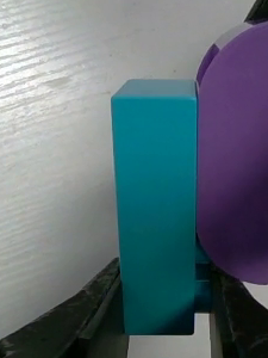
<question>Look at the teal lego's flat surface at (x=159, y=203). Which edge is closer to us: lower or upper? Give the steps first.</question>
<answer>Normal (right, down, forward): [-0.10, 0.33, -0.94]
Result: Upper</answer>
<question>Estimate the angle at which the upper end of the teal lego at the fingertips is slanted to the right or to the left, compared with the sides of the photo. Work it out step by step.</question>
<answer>Ends: upper (x=153, y=80); lower (x=159, y=334)
Result: Left by 1 deg</answer>
